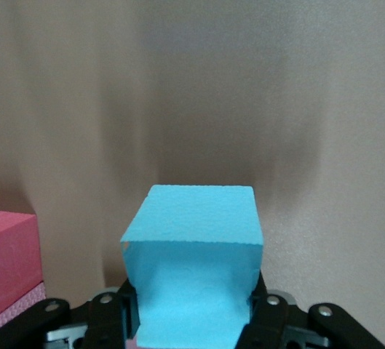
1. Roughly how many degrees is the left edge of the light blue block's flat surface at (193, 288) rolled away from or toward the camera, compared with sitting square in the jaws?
Away by 3 deg.
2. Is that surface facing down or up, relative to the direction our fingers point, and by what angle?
Down by 14 deg.
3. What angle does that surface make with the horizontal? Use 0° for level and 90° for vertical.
9 deg.
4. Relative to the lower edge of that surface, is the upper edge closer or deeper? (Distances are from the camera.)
Closer.
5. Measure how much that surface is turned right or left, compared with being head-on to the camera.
Left by 8 deg.
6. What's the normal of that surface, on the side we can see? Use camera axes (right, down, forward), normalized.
(-0.12, 0.31, -0.94)
